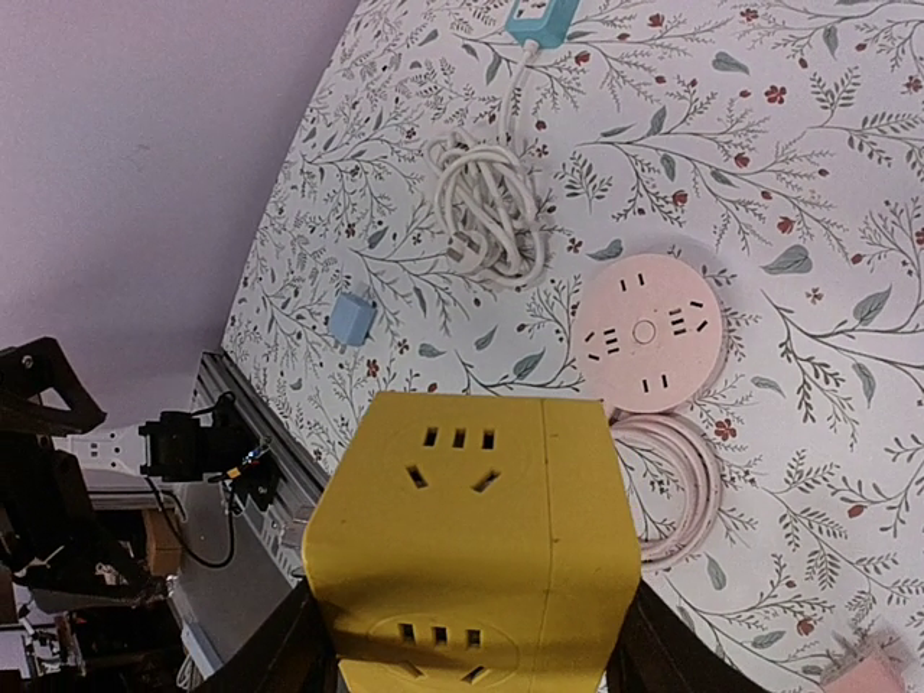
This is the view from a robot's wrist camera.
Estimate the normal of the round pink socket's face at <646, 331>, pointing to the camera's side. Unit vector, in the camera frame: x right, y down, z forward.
[-0.62, -0.11, -0.78]
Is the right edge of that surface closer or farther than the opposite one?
Closer.
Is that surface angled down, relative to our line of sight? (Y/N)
N
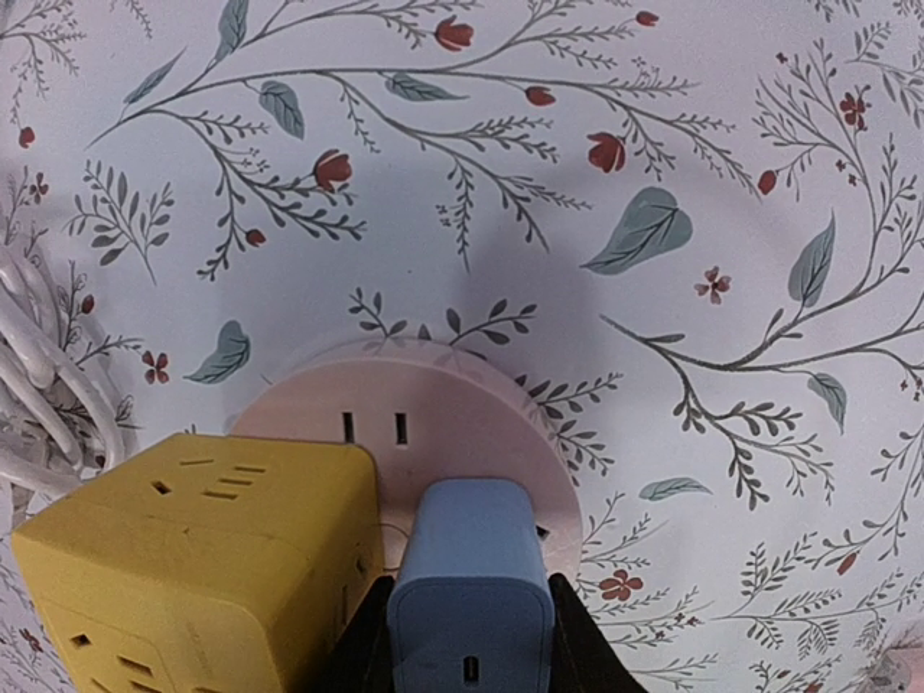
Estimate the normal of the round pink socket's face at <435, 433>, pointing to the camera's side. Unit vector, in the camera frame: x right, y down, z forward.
[-0.09, 0.16, -0.98]
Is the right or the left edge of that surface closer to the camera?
Right.
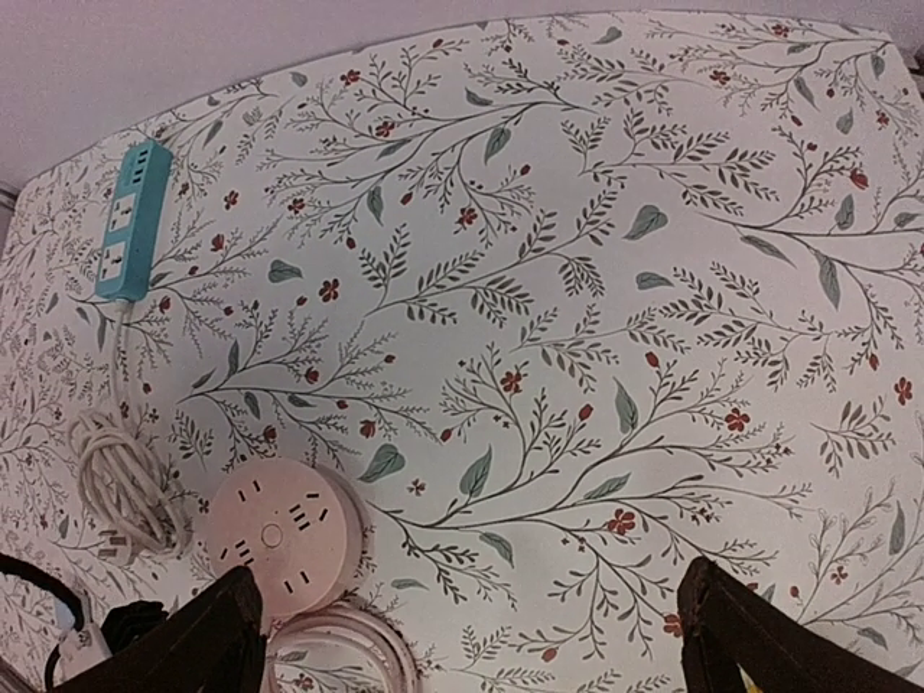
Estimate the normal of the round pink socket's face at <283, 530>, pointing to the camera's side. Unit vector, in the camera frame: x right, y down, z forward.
[-0.21, -0.22, -0.95]
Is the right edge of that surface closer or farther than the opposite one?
Closer.
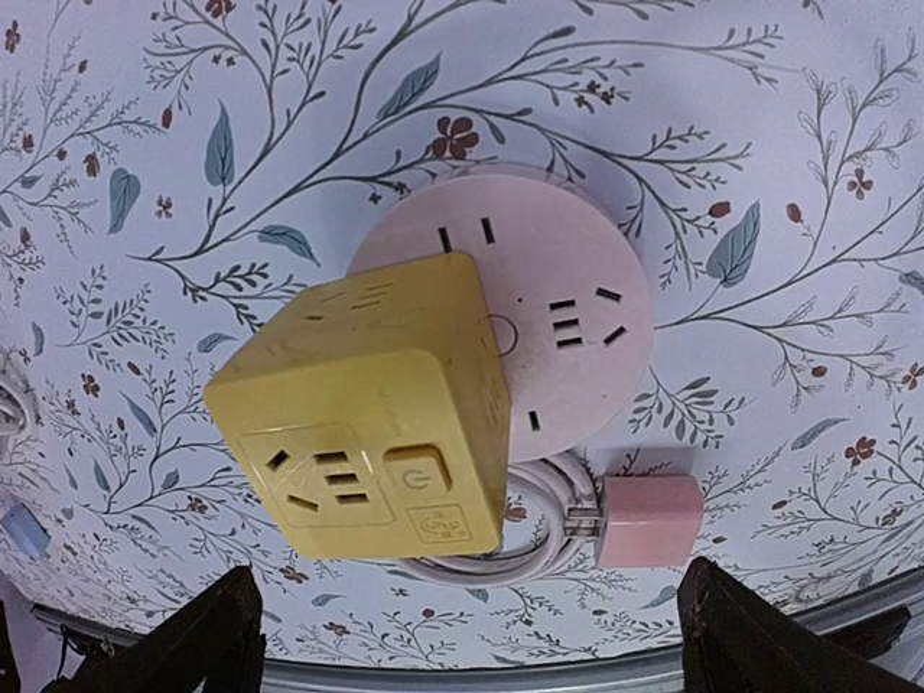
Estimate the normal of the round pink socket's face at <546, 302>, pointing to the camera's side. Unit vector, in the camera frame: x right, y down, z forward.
[-0.12, 0.44, -0.89]
